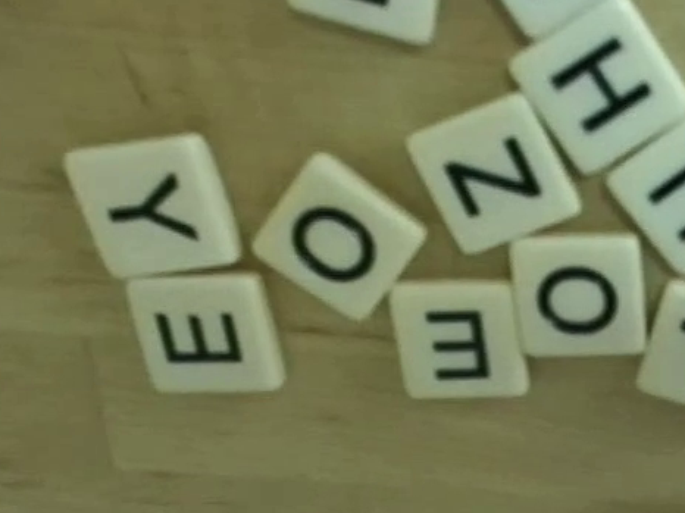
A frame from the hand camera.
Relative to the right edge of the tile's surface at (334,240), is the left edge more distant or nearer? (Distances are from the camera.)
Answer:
more distant
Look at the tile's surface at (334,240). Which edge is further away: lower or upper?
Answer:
the lower edge
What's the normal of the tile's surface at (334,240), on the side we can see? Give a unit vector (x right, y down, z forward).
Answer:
[-0.32, 0.32, -0.89]
